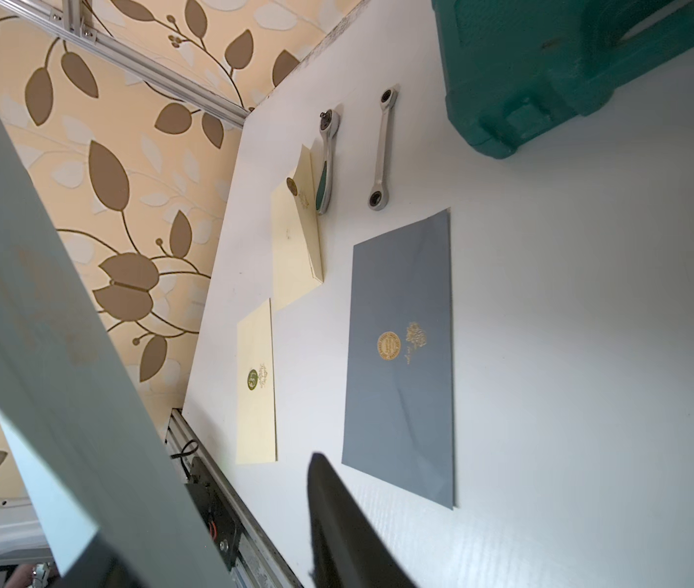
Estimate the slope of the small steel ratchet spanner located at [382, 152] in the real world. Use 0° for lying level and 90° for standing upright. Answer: 0°
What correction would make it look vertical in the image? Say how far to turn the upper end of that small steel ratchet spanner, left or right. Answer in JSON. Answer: {"turn": "left", "degrees": 5}
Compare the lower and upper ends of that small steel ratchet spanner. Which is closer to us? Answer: the lower end
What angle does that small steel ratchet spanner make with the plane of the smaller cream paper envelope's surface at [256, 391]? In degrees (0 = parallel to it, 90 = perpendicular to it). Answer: 0°
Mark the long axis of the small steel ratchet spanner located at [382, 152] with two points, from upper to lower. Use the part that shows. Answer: [387, 88] and [377, 210]
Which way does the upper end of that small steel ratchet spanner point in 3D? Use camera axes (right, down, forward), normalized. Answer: (0.10, -0.97, 0.22)
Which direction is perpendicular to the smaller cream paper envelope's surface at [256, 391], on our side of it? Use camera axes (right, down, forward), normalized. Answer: (-0.71, -0.22, -0.67)
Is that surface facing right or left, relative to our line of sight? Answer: left
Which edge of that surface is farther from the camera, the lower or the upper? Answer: the upper edge
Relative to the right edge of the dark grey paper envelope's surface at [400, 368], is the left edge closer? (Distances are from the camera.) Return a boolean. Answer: false
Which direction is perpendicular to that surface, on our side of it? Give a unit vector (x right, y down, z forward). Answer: (-0.71, -0.22, -0.67)
